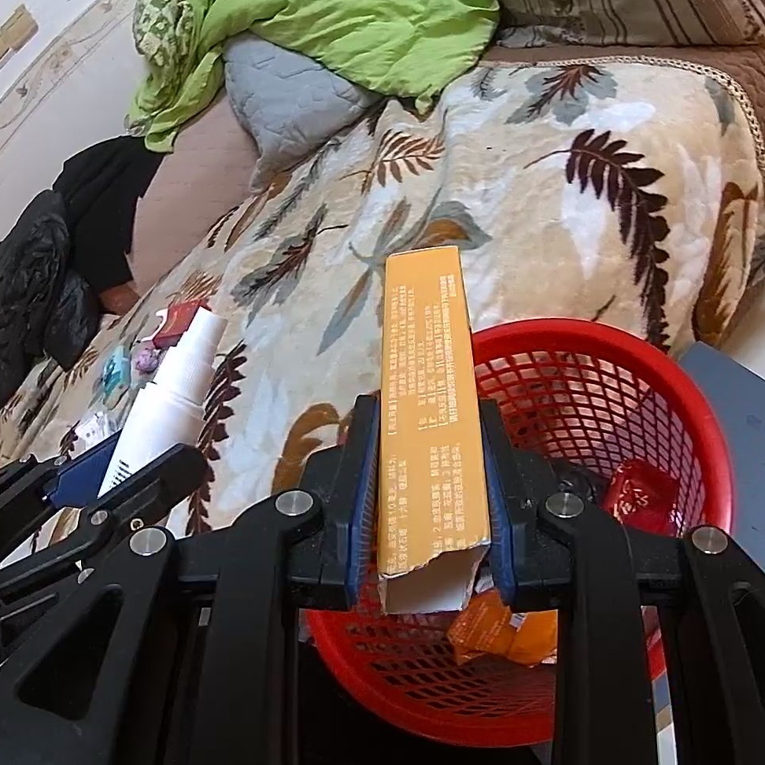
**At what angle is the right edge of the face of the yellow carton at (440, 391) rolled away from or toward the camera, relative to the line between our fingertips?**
toward the camera by 8°

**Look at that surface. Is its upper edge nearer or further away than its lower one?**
further away

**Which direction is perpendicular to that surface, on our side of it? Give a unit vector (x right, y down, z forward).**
[-0.19, -0.65, -0.73]

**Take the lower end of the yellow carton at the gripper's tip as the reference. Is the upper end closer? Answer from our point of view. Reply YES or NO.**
NO

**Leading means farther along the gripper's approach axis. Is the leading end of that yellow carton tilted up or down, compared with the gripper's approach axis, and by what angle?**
up by 24°

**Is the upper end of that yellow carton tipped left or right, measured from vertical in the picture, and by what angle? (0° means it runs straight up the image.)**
left by 1°

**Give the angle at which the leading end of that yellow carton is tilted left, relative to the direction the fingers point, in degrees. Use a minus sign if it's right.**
0

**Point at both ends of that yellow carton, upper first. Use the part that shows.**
(427, 246) and (437, 613)

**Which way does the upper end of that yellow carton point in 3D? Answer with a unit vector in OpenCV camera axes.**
[0.05, -0.76, 0.64]

